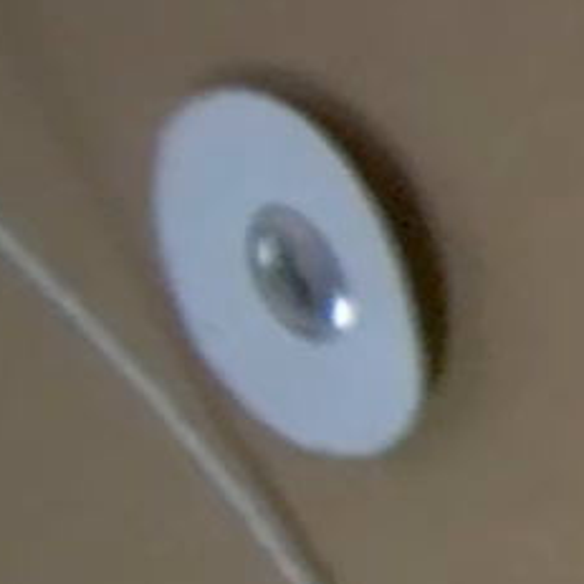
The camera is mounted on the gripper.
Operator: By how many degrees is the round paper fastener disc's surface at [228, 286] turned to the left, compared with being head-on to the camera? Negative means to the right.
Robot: 62
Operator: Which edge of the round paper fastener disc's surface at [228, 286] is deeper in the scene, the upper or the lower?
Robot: Lower
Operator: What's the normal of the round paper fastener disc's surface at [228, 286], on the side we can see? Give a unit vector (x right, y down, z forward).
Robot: [-0.86, 0.19, -0.48]
